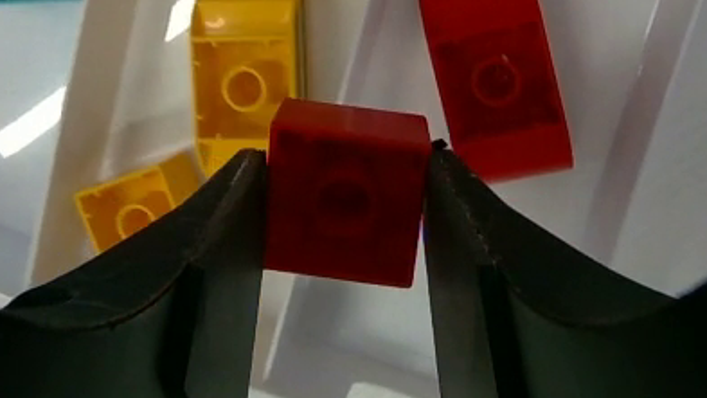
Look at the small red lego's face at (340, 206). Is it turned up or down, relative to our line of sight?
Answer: down
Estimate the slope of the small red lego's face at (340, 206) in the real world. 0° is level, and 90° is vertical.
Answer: 10°
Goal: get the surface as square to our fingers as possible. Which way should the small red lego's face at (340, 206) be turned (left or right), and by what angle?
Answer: turn it right by 2°
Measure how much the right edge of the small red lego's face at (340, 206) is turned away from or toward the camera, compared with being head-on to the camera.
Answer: toward the camera by 3°
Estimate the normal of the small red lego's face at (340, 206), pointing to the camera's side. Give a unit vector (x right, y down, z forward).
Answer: [-0.03, 0.38, -0.92]
